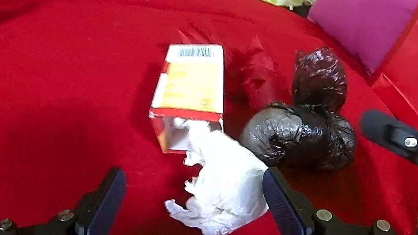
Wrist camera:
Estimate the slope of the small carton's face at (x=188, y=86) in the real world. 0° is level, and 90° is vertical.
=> 13 degrees.
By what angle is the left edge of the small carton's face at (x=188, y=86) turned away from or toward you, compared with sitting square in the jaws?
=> Away by 1 degree.
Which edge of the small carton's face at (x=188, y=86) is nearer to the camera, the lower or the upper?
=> Lower.
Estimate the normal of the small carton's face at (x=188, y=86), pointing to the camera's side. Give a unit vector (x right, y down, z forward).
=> [0.05, -0.59, -0.80]
